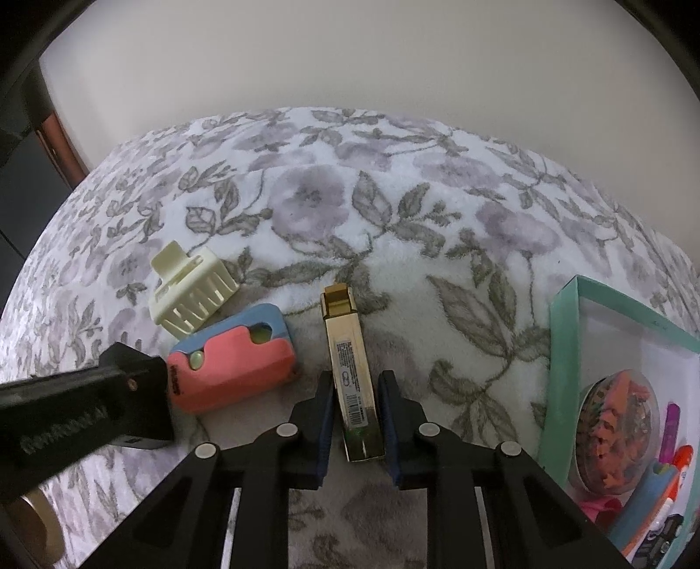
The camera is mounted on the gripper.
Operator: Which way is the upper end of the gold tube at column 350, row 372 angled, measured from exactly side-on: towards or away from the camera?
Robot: away from the camera
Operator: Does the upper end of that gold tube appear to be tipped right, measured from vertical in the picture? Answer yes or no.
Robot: no
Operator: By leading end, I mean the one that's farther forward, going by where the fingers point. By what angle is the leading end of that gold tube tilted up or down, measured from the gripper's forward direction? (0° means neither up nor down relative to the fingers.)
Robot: 50° up
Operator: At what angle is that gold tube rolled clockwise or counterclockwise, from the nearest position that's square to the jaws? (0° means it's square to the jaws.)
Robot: 14° counterclockwise
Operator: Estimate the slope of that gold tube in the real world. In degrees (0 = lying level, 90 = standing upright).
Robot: 2°
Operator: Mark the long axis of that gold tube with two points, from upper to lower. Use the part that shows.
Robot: column 334, row 284 and column 368, row 459
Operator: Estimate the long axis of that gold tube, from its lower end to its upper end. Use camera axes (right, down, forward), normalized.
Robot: x=-0.18, y=-0.85, z=0.50
